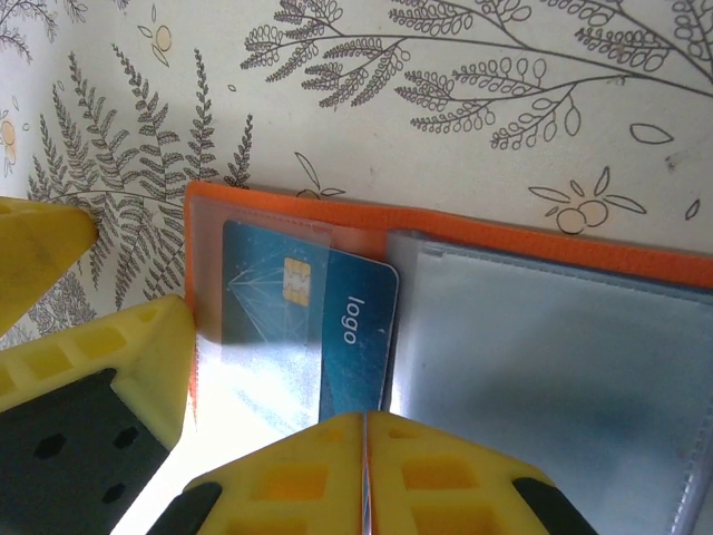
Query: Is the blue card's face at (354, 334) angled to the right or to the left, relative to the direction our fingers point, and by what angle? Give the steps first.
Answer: Normal (right, down, forward): [-0.53, 0.21, -0.82]
Fingers: [0.00, -0.42, 0.91]
Result: left by 32 degrees
